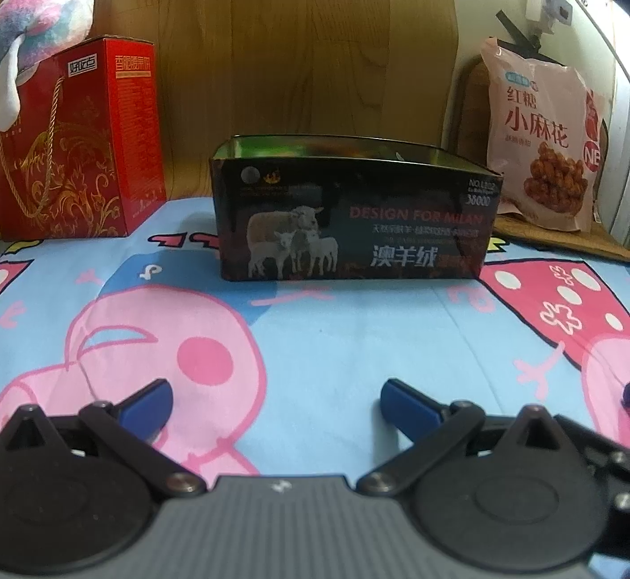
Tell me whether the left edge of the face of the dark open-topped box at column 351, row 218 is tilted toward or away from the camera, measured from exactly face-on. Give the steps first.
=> Normal (right, down, forward): [0.12, 0.54, -0.83]
Result: Toward the camera
